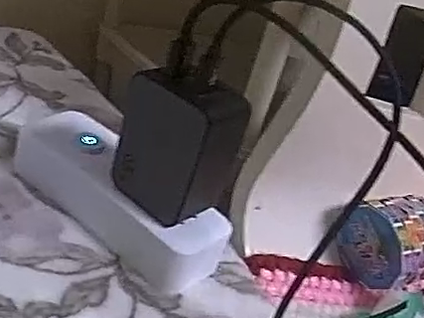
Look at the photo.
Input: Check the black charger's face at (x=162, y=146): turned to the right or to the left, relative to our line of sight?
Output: Left
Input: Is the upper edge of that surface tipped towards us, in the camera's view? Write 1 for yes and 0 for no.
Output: 1
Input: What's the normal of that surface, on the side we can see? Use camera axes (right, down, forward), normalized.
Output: x=-0.52, y=0.29, z=-0.80
